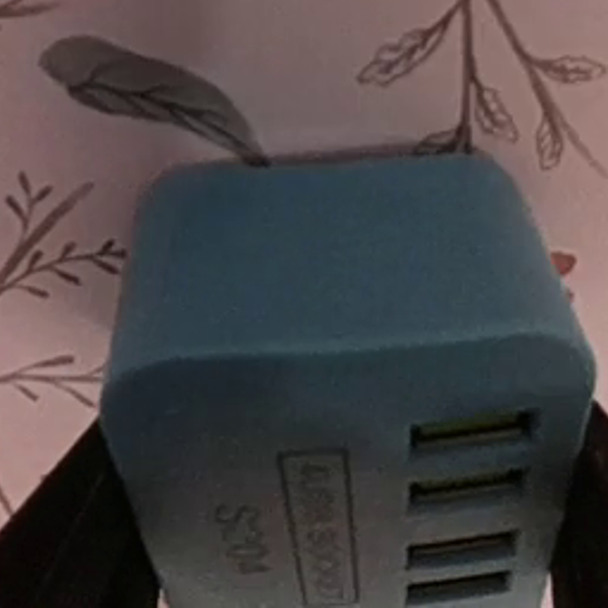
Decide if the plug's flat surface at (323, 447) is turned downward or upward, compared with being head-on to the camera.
Down.
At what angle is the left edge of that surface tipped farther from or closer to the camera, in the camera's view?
5 deg closer.
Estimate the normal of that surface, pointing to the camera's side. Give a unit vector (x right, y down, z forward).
[0.04, 0.59, -0.81]
